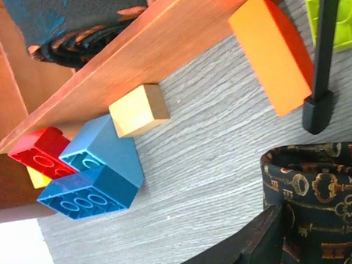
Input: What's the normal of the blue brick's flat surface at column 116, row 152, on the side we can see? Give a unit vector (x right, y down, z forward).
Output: (0.68, -0.25, -0.69)
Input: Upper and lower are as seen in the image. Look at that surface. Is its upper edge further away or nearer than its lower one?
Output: Further away
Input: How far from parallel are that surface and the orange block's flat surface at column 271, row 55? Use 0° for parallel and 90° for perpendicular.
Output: 81°
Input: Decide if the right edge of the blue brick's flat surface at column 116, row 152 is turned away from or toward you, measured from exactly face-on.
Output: Away
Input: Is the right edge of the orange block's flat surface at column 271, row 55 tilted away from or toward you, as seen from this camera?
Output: Toward
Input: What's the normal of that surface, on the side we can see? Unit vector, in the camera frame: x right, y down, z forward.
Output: (-0.76, 0.26, -0.60)
